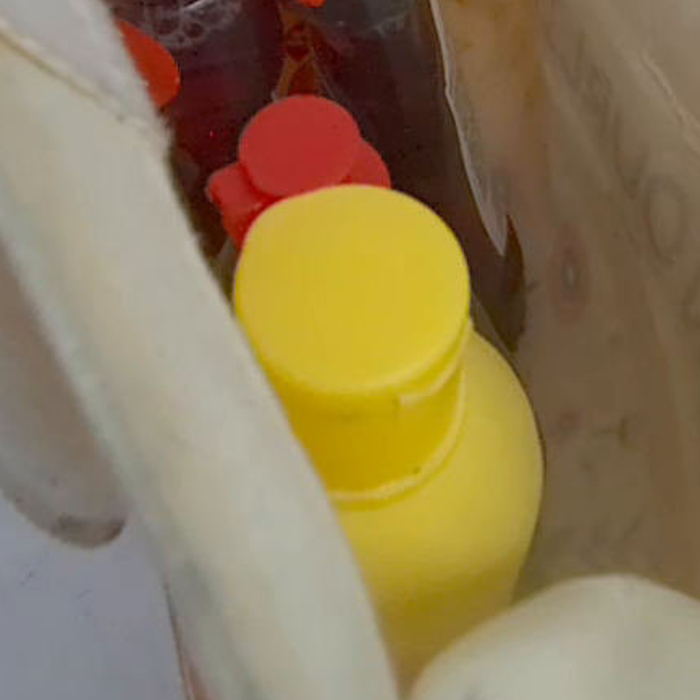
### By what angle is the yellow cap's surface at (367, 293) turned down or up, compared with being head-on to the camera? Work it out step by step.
Normal (right, down, forward): x=-0.09, y=-0.37, z=-0.93
Result: up by 24 degrees

